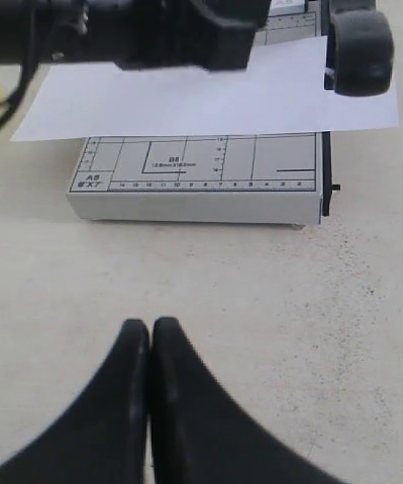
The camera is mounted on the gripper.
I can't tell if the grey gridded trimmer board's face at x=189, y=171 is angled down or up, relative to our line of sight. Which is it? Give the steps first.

Normal (right, down, forward): (-0.16, -0.56, -0.81)
Result: Up

